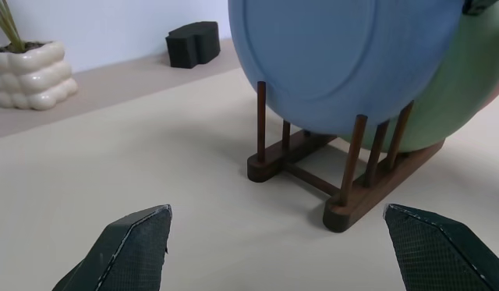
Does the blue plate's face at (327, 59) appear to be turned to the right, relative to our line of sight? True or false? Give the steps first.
Normal (right, down, forward): [-0.74, 0.38, -0.55]
Result: false

